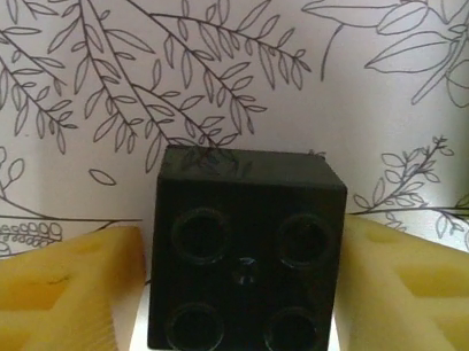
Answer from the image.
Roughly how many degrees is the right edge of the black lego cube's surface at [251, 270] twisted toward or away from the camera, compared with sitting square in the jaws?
0 degrees

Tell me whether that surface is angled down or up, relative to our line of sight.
down

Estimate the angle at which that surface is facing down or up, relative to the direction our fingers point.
up by 21 degrees

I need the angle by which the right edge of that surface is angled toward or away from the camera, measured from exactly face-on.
away from the camera by 2 degrees

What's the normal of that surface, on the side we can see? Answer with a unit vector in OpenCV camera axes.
[0.00, 0.29, -0.96]

